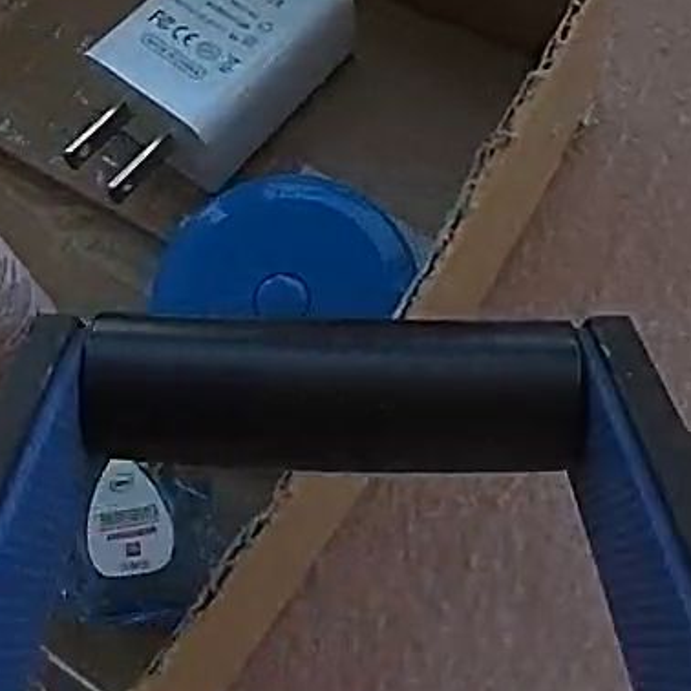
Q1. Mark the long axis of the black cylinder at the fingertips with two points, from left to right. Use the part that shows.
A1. (x=72, y=385) and (x=587, y=400)

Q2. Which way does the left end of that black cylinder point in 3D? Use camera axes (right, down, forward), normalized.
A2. (-1.00, -0.03, 0.00)

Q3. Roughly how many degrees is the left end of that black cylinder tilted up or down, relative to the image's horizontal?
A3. 2 deg up

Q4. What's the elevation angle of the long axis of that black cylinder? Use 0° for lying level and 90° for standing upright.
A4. 5 deg

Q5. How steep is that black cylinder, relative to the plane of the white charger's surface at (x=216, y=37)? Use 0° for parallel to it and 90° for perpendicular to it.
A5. 4 deg

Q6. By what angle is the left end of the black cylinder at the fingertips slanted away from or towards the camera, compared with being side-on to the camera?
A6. 1 deg away from the camera

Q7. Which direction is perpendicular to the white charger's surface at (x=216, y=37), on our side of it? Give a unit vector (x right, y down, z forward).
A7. (-0.05, -0.41, -0.91)

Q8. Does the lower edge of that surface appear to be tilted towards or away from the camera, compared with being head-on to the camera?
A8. Towards the camera

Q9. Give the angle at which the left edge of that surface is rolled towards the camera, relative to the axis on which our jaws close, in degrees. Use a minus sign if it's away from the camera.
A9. -4

